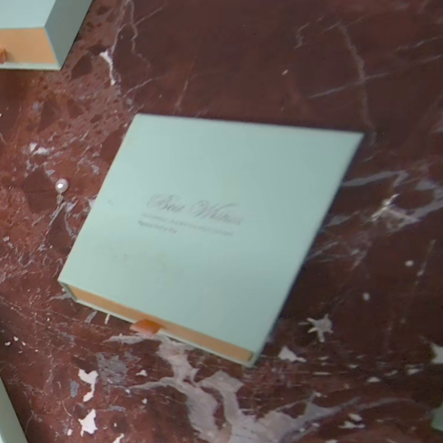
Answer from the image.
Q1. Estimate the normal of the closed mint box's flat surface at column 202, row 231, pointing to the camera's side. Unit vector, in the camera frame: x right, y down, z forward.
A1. (0.01, -0.44, -0.90)

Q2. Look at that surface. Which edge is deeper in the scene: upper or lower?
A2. the upper edge

